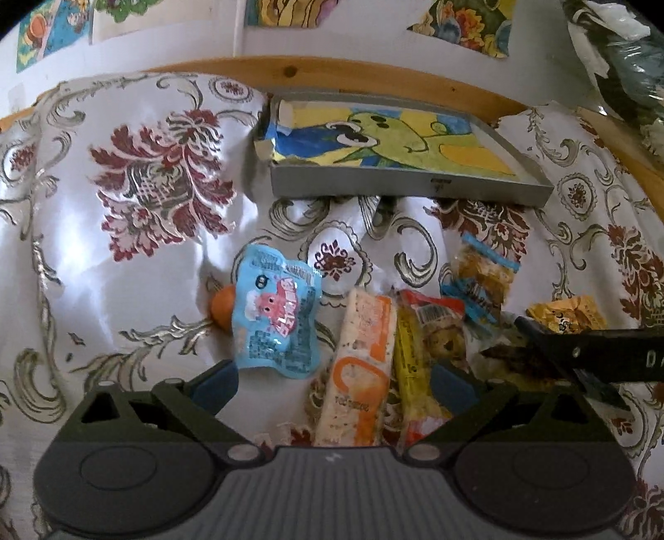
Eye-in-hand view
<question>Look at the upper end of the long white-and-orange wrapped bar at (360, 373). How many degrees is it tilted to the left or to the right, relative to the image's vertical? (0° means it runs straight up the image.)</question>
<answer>11 deg to the right</answer>
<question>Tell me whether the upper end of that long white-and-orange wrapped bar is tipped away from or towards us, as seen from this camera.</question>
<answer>away from us</answer>
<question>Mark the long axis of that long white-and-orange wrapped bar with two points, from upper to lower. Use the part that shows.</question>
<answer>(375, 292) and (344, 452)</answer>
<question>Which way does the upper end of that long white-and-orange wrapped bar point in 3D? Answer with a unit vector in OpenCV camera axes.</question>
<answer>x=0.22, y=-0.68, z=0.70</answer>
